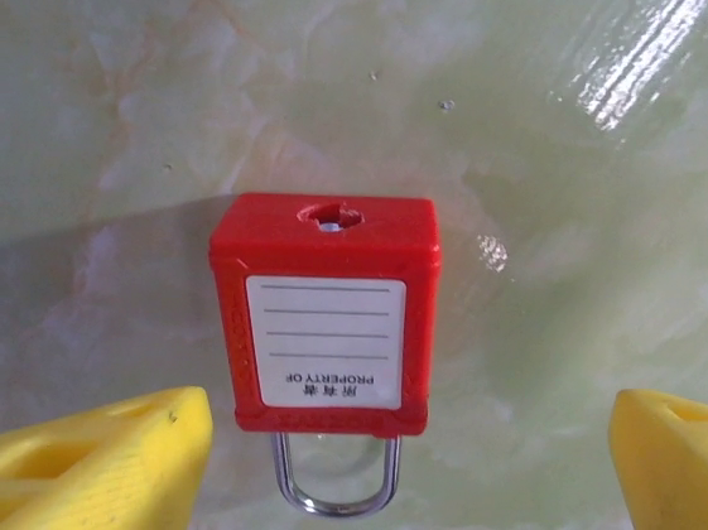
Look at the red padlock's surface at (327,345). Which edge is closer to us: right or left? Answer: Right.
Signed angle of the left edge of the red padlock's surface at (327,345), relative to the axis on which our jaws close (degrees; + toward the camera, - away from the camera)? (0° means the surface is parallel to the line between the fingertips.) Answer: 1
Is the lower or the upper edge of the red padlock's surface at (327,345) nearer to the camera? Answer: Upper.
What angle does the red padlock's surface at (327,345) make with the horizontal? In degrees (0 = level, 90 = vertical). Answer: 1°.
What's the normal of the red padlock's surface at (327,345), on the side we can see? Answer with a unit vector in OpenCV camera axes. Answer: [-0.10, 0.52, -0.85]
